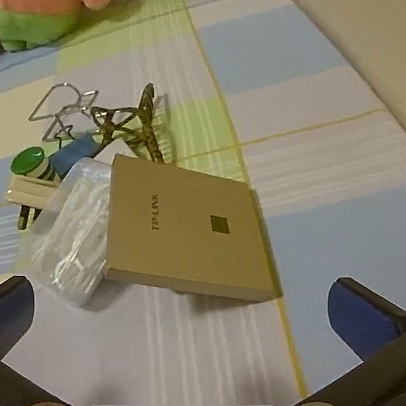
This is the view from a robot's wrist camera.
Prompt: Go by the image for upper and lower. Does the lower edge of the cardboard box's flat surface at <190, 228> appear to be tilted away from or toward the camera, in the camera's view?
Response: Toward the camera

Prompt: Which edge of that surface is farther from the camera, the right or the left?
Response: The right edge

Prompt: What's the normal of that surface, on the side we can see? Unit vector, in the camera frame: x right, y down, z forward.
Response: (0.42, -0.65, -0.63)

